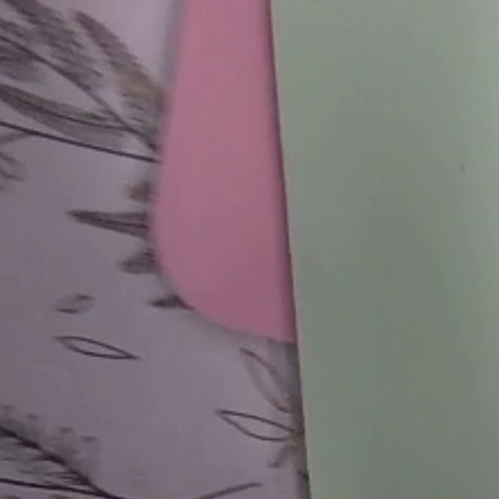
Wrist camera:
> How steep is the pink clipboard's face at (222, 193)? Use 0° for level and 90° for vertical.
1°.
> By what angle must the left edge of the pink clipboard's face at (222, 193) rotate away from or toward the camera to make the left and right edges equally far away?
Turn it away from the camera by 6°.
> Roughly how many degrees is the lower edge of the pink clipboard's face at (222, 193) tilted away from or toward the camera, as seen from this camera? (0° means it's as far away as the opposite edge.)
Toward by 5°.
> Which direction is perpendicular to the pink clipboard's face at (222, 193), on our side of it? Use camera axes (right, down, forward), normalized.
(0.12, -0.03, -0.99)
